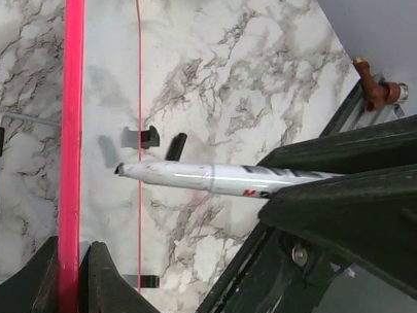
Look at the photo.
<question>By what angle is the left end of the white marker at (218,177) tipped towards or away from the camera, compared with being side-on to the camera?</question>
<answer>towards by 8°</answer>
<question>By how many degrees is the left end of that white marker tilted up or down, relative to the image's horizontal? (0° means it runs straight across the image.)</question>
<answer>up by 3°</answer>
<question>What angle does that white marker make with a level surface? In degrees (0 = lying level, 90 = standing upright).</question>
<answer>37°</answer>
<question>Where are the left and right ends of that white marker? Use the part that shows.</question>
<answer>(115,172) and (337,184)</answer>
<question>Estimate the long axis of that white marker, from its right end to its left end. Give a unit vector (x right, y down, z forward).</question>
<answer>(-0.99, -0.06, -0.10)</answer>
